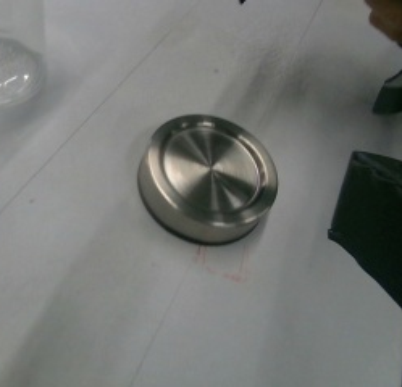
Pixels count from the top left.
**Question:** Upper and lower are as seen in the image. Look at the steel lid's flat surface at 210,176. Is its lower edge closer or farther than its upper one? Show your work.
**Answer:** Normal (right, down, forward): (0.33, -0.51, -0.79)
Result: Closer

